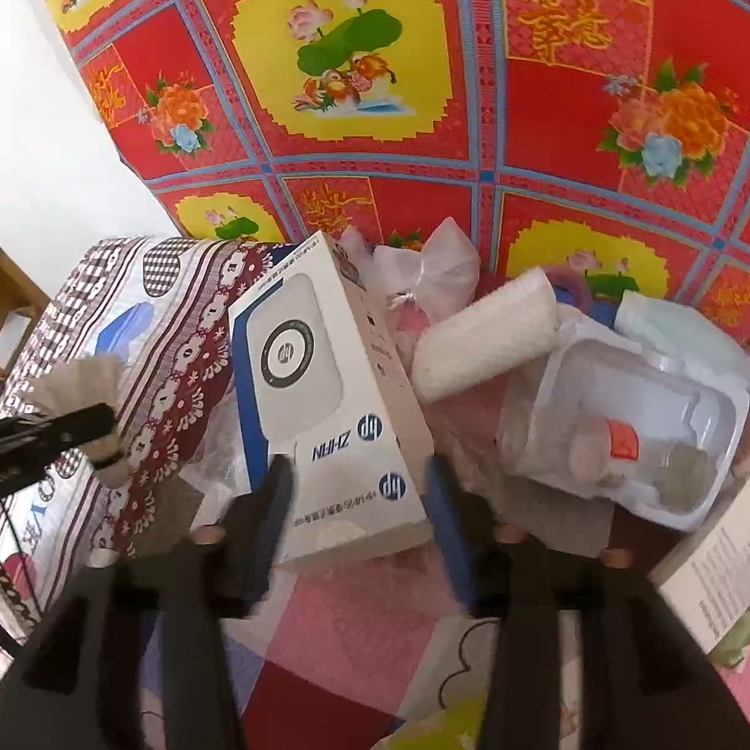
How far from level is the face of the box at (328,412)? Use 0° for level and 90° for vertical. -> 21°
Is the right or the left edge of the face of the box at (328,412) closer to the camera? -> right
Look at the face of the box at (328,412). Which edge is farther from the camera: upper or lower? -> upper
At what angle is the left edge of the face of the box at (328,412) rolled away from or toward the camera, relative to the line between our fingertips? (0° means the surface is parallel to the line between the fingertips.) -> 31° away
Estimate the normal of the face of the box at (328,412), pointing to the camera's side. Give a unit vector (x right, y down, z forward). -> (-0.49, -0.29, -0.82)
